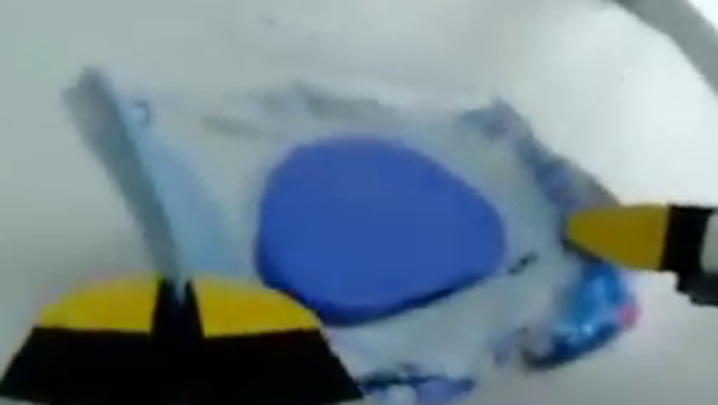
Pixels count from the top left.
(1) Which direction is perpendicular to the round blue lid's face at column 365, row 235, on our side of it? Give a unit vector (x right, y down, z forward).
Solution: x=0.45, y=-0.49, z=-0.74
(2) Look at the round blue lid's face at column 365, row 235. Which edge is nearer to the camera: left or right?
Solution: Left
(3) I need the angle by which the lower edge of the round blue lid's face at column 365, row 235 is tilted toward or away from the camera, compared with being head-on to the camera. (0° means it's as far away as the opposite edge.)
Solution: 30 degrees toward
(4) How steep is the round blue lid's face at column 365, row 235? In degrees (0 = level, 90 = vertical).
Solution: 8 degrees
